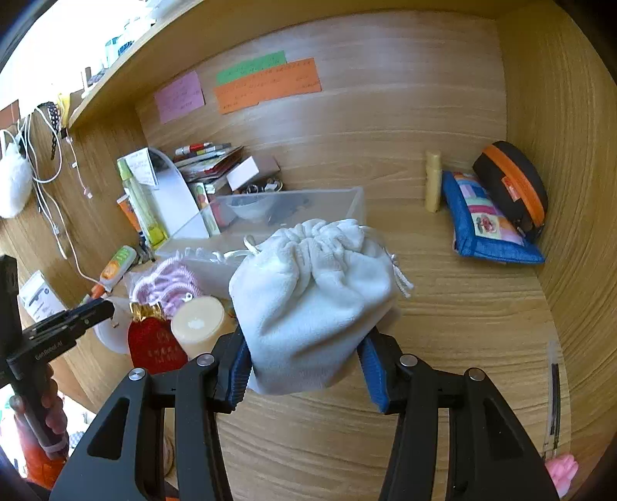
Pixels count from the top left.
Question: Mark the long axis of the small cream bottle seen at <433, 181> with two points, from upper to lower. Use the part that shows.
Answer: <432, 151> and <432, 212>

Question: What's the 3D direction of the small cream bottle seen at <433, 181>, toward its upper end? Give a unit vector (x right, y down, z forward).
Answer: [-0.22, -0.79, -0.58]

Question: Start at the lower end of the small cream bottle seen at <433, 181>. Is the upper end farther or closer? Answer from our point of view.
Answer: closer

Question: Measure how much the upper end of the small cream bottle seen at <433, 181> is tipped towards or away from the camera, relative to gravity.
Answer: 0 deg

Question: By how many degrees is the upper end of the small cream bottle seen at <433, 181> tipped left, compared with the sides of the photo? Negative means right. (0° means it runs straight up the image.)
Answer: 0

